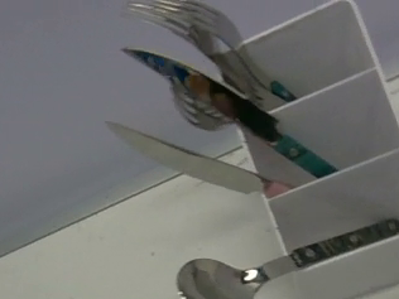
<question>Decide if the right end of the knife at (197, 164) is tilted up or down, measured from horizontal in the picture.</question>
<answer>Down</answer>
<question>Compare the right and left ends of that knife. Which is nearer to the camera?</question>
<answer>The left end</answer>
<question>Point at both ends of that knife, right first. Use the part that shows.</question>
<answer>(289, 198) and (103, 130)</answer>
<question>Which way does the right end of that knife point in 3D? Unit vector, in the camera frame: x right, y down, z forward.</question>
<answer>(0.79, 0.30, 0.54)</answer>
